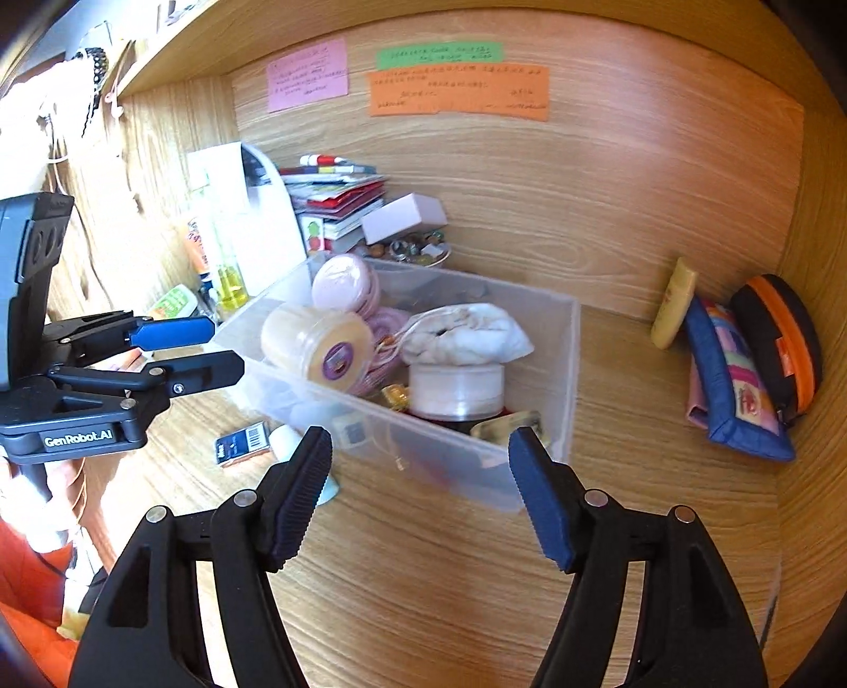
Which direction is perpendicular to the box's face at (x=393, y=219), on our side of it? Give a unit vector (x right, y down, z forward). x=-0.43, y=0.37, z=-0.82
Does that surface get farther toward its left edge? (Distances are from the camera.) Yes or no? Yes
